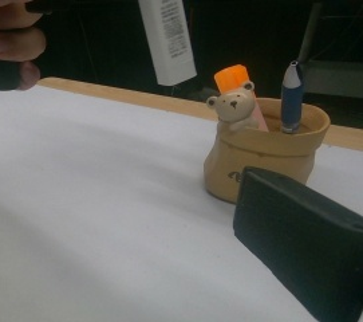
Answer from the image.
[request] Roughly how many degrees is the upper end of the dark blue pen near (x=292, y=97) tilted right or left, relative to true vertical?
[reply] Left by 8 degrees
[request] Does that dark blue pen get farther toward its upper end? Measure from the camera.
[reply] No
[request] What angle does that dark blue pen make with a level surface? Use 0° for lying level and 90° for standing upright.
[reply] 67 degrees
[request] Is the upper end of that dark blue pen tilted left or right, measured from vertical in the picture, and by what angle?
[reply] Right by 4 degrees
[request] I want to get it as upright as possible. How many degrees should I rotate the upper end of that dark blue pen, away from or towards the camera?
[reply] Turn it away from the camera by 22 degrees
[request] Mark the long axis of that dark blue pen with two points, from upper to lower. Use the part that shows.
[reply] (x=294, y=60) and (x=289, y=132)
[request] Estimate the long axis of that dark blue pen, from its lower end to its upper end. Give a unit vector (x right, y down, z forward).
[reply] (-0.19, -0.62, -0.76)
